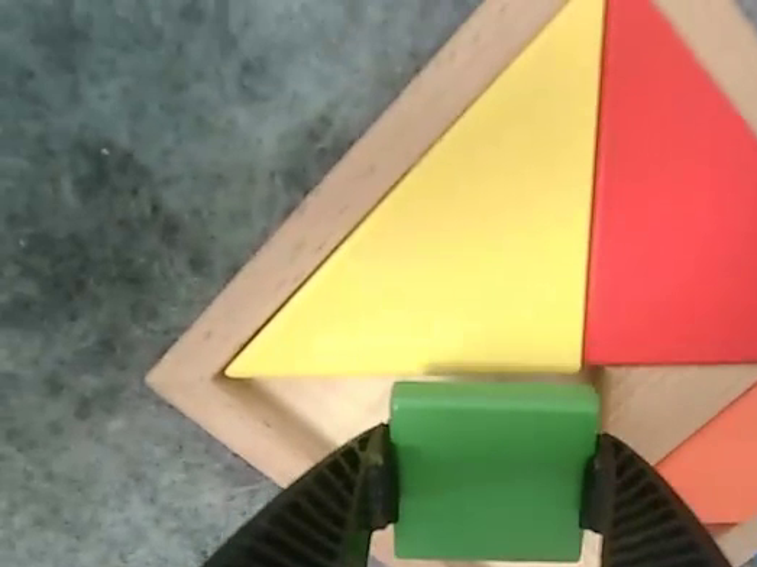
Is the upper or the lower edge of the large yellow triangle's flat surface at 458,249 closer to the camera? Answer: The upper edge
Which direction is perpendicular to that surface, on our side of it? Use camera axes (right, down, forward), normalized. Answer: [-0.13, 0.25, -0.96]
